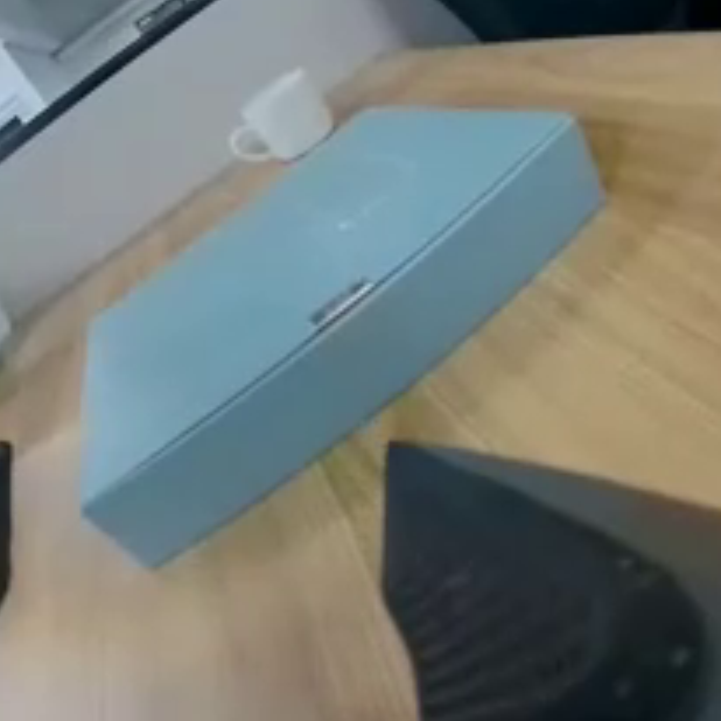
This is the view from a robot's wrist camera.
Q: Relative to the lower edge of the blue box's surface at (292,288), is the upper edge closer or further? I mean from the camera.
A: further
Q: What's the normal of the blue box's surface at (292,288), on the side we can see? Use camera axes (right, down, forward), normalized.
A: x=-0.46, y=-0.65, z=-0.61
